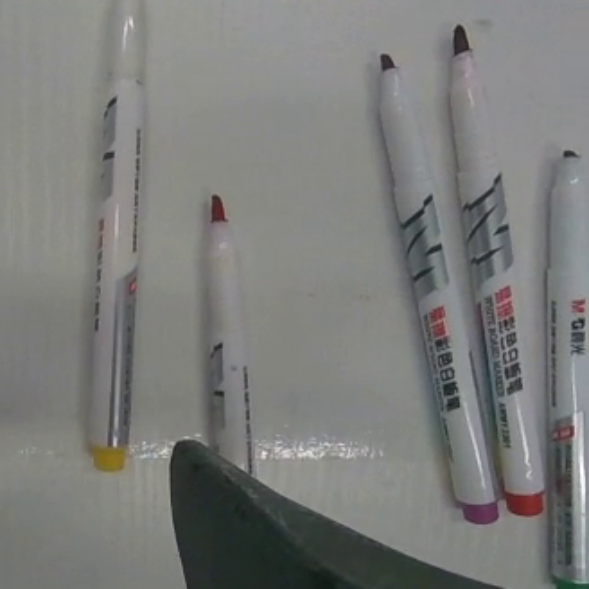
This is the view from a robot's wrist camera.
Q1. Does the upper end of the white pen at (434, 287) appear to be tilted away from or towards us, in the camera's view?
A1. Towards

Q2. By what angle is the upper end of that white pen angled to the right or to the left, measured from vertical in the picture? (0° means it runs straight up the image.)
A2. 12° left

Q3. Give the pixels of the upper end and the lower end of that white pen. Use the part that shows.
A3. (385, 55) and (482, 523)

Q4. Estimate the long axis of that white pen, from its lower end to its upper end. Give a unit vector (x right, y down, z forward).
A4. x=-0.23, y=-0.95, z=-0.21

